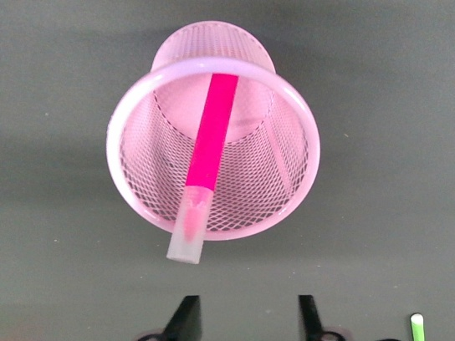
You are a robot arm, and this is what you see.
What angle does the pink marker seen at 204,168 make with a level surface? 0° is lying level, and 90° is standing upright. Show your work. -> Ends: upper 226,73; lower 182,261
Axis, lower to upper (right, down, forward): (0.20, -0.92, 0.35)
Up: (0.04, 0.53, -0.84)
Result: 51 degrees
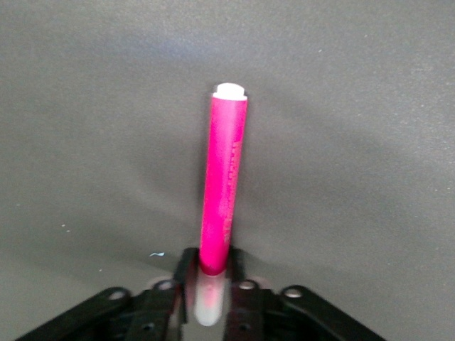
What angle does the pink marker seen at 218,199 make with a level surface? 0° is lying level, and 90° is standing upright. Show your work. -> Ends: upper 229,83; lower 207,325
Axis, lower to upper (right, down, forward): (0.10, -0.94, -0.33)
Up: (-0.08, 0.30, -0.95)
Result: 1 degree
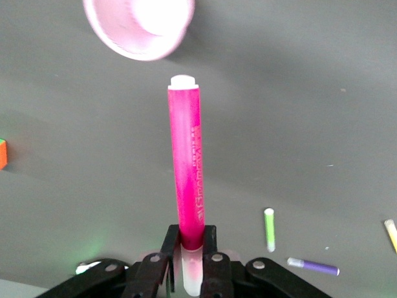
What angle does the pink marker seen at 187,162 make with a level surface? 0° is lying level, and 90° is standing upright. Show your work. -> Ends: upper 181,75; lower 194,250
Axis, lower to upper (right, down, forward): (-0.05, -0.93, -0.36)
Up: (-0.09, 0.56, -0.82)
Result: 13 degrees
